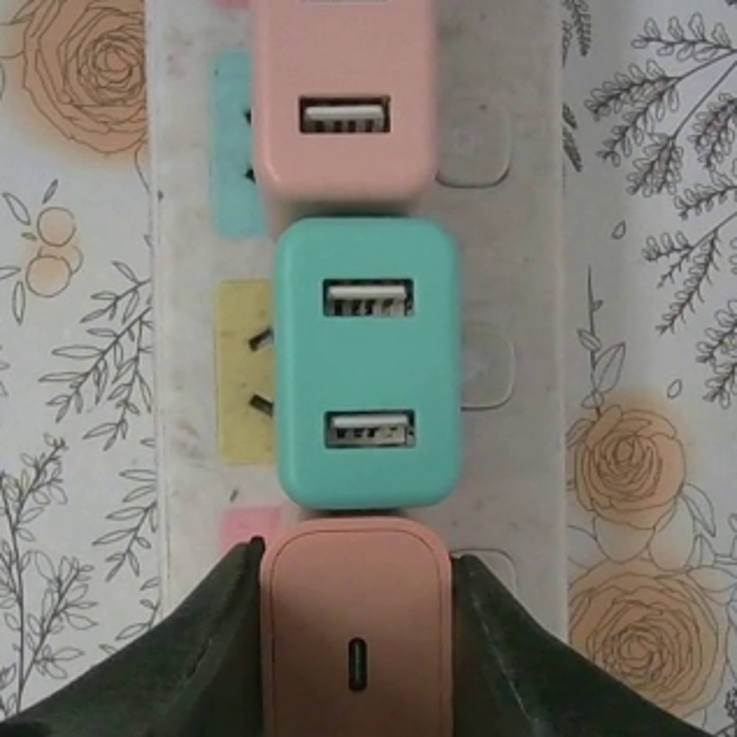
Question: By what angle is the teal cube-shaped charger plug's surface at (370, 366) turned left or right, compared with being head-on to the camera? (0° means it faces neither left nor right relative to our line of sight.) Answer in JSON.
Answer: {"direction": "right", "degrees": 5}

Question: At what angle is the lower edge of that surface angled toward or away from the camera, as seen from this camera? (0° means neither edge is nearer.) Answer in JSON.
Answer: {"direction": "toward", "degrees": 4}

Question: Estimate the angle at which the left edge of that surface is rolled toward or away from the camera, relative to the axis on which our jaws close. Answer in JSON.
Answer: {"direction": "toward", "degrees": 5}

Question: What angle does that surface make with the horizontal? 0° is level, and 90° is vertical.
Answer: 1°

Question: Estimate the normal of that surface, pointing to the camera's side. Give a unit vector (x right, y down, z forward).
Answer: [0.09, -0.06, -0.99]

